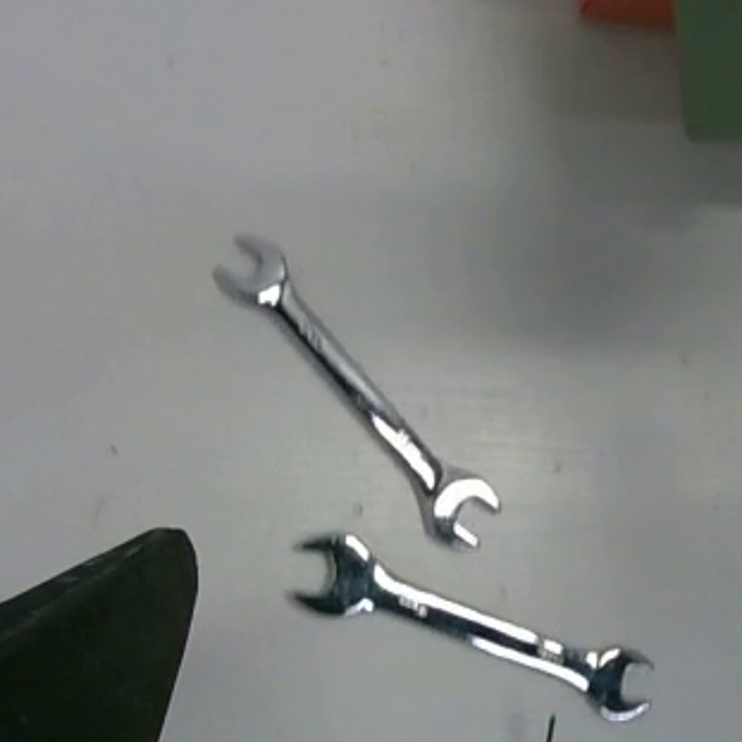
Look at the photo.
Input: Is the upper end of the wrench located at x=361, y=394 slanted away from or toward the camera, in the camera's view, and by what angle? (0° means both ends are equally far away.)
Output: Away by 3 deg
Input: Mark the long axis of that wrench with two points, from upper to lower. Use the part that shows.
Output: x=231, y=242 and x=485, y=539
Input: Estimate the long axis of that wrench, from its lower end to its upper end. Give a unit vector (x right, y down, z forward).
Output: (-0.65, -0.76, 0.06)
